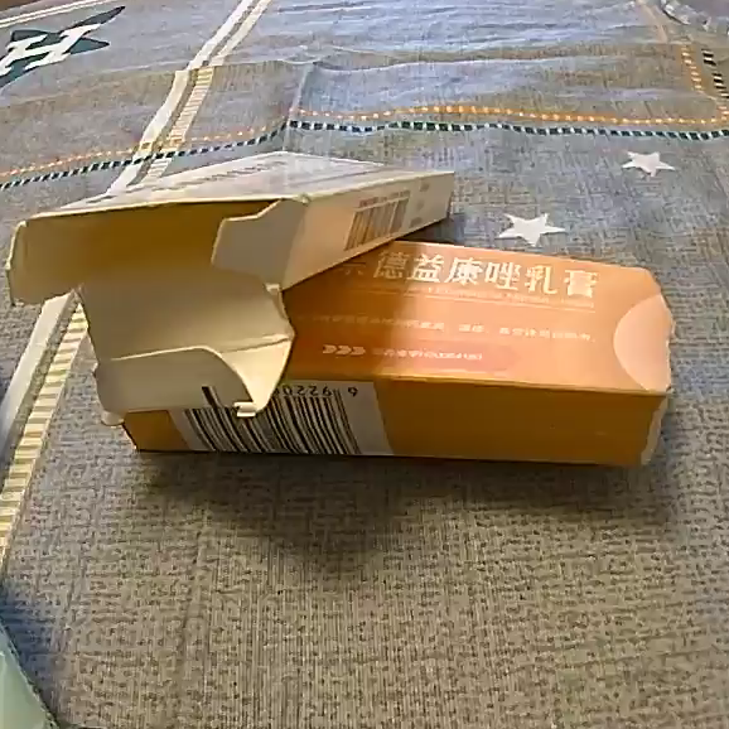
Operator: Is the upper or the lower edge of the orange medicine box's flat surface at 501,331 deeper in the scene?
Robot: the upper edge
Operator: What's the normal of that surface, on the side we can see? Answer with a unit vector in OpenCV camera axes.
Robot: (-0.08, -0.80, -0.60)
